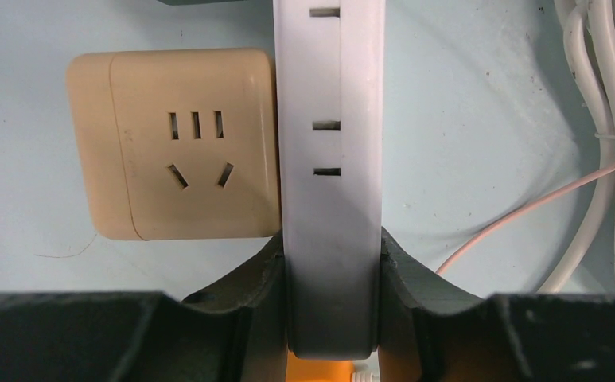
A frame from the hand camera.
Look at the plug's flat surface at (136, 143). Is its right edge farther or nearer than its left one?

nearer

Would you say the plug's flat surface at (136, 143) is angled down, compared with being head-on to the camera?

yes

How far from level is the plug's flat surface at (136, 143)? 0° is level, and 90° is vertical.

11 degrees

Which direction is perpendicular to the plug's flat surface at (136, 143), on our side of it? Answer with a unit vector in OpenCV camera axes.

x=-0.07, y=0.25, z=-0.97

